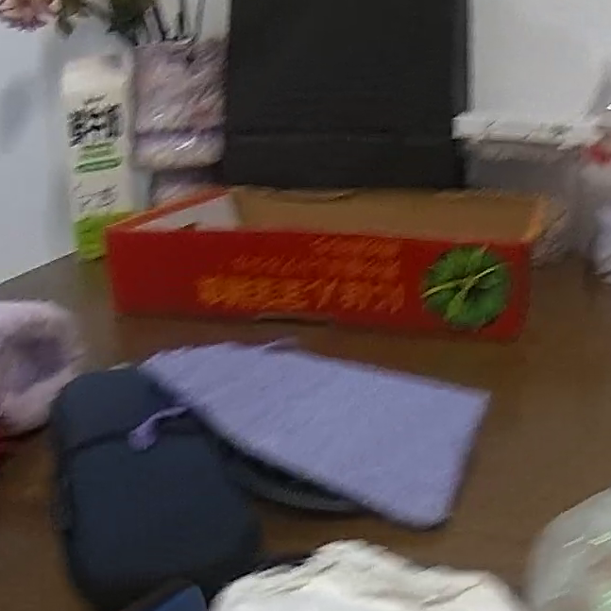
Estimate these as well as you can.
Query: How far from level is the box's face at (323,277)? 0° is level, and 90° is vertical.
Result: 88 degrees.
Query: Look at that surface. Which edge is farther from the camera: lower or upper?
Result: Lower.
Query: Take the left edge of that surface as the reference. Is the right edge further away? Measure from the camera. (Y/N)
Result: N
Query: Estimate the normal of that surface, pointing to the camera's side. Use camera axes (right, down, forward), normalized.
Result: (-0.34, 0.32, -0.89)
